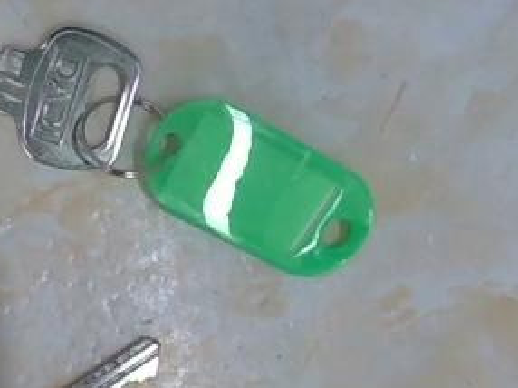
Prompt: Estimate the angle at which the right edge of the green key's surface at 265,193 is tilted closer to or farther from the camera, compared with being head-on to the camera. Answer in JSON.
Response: {"direction": "farther", "degrees": 19}

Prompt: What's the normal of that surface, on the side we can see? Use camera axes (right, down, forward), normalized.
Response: x=0.31, y=0.17, z=-0.93

